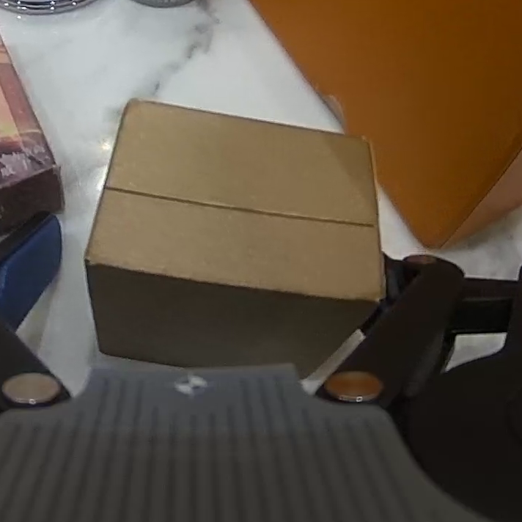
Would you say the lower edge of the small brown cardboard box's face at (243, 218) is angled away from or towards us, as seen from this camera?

Towards.

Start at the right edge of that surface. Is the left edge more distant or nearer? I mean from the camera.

Nearer.

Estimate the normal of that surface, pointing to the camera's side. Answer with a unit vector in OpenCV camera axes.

x=0.16, y=-0.43, z=-0.89

